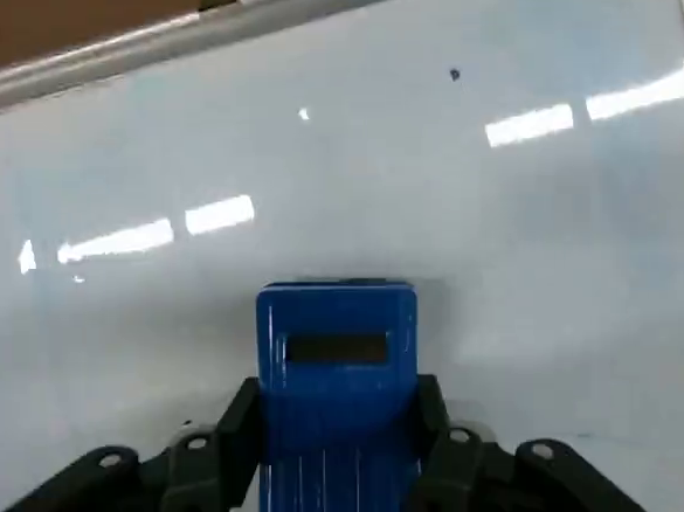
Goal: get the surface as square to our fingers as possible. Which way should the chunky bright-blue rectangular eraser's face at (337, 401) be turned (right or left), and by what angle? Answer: Turn it 1° left.
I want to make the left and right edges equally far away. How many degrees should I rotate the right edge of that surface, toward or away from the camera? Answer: Turn it 4° away from the camera.
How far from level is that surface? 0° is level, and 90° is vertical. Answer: 10°.
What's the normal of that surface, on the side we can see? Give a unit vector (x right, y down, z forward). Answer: x=-0.05, y=0.02, z=-1.00
